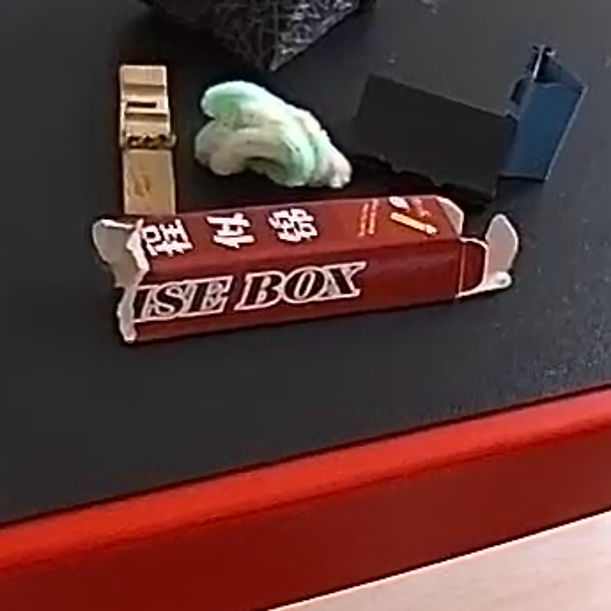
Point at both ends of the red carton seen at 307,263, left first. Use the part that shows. 96,284 and 518,248
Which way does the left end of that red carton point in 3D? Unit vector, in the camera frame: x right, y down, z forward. x=-0.93, y=0.09, z=-0.37
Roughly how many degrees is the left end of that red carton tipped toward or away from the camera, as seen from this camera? 23° toward
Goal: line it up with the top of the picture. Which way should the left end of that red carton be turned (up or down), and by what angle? turn it 5° up
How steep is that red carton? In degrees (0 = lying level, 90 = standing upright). 1°
